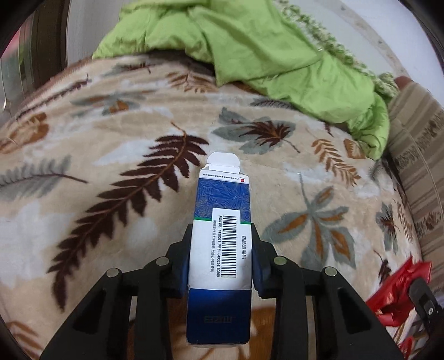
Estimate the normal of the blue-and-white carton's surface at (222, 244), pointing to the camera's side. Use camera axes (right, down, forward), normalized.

(0.17, -0.51, -0.84)

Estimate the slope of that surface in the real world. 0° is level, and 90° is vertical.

9 deg

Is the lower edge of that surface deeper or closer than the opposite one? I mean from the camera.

closer

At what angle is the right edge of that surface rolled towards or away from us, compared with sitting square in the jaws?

9 deg away

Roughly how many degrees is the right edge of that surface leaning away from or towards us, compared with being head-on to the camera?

10 deg away

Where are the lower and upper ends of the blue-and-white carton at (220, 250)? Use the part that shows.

(215, 346) and (225, 152)

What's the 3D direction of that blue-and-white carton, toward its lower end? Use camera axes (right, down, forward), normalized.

(-0.05, 0.85, -0.52)

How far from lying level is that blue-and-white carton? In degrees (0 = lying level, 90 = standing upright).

7 deg

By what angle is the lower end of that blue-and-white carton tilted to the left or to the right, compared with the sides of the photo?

3 deg left

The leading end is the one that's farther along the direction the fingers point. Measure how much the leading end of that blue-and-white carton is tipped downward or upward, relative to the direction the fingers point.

45 deg up

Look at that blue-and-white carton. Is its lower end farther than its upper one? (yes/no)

no

